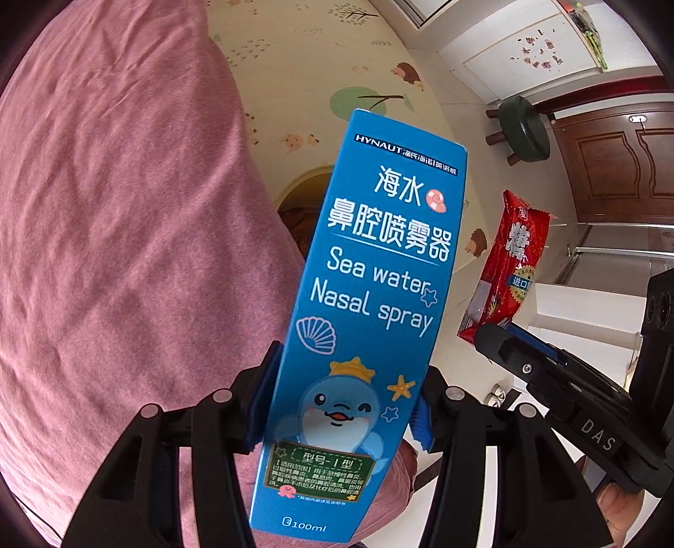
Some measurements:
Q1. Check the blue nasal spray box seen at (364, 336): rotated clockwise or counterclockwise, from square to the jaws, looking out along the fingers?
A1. Clockwise.

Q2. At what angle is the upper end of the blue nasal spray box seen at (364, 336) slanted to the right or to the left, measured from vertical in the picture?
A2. To the right by 16°.

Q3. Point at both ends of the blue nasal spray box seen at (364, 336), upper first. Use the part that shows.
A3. (414, 119) and (295, 542)

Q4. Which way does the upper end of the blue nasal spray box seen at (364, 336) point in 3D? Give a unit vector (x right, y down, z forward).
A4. [0.26, -0.96, 0.07]

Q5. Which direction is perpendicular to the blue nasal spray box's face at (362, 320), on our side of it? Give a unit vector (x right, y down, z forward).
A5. [0.06, -0.05, -1.00]

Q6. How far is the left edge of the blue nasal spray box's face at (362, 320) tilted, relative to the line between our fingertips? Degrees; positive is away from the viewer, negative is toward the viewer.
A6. -3

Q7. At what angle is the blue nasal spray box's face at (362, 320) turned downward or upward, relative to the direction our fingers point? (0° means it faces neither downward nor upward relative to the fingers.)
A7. Upward by 17°.

